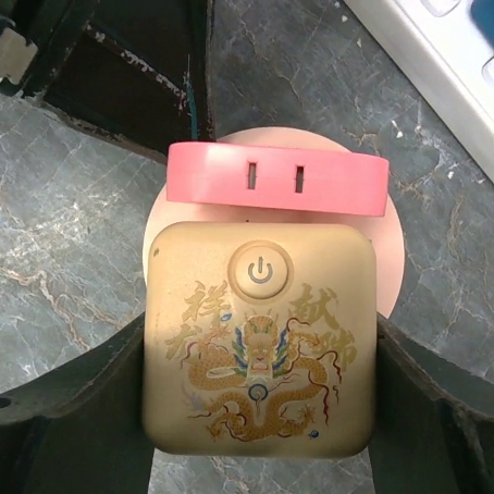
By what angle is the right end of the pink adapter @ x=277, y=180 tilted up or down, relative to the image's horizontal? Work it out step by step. Ends: right x=388, y=188; left x=166, y=172
Result: 4 degrees down
